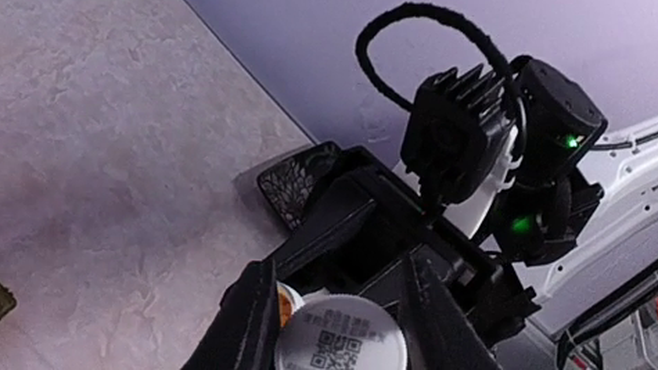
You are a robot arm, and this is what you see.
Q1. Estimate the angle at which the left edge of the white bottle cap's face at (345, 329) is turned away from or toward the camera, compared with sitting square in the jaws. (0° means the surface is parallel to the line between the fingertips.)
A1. Toward by 3°.

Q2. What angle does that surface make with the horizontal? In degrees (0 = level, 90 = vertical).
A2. 38°.

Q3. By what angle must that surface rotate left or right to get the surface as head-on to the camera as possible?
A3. Turn it left by 3°.

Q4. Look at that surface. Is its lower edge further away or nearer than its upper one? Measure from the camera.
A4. Nearer.

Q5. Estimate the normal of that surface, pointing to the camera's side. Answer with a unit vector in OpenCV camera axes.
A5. x=0.02, y=-0.53, z=-0.85

